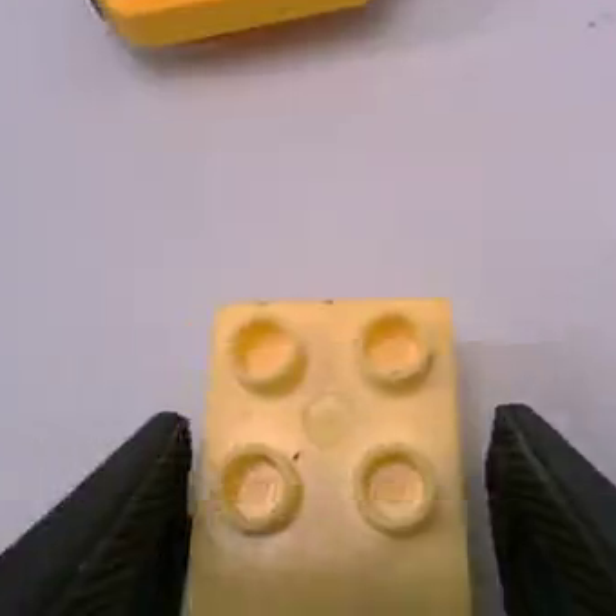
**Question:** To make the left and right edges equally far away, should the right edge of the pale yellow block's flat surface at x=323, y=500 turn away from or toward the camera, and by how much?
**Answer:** Turn it 8° away from the camera.

